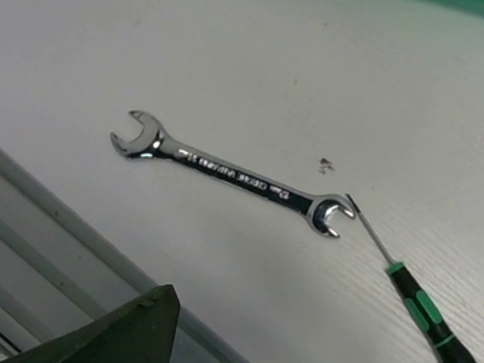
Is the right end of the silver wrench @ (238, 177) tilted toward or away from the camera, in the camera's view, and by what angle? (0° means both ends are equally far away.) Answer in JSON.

{"direction": "toward", "degrees": 14}

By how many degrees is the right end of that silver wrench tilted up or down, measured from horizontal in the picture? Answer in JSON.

{"direction": "down", "degrees": 22}

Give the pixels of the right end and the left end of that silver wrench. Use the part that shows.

(351, 224) and (114, 126)

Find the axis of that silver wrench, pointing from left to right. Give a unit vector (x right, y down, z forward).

(0.90, 0.37, -0.22)

